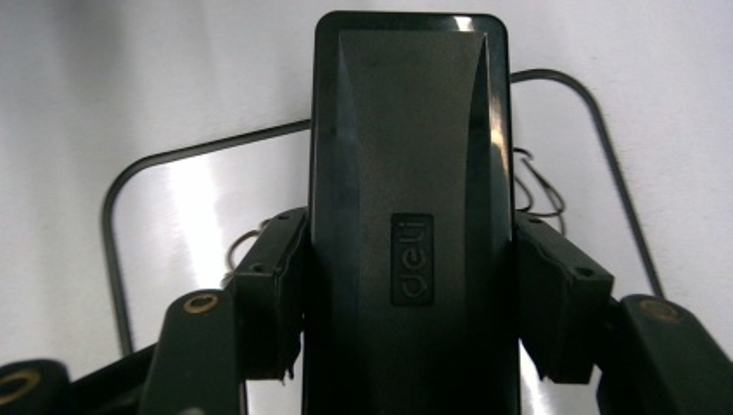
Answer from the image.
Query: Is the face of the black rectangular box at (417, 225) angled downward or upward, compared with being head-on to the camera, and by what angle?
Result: upward by 2°
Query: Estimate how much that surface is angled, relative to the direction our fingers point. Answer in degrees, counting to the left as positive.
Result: 1
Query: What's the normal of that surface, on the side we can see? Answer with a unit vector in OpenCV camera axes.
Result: x=-0.01, y=-0.08, z=-1.00
